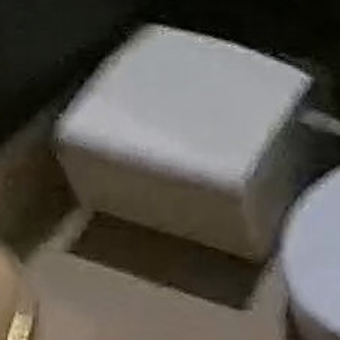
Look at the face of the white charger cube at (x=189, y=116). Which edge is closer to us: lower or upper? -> Lower.
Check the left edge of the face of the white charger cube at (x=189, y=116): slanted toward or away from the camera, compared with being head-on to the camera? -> Away.
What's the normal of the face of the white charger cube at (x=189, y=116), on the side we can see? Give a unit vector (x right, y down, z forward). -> [-0.24, -0.65, -0.72]
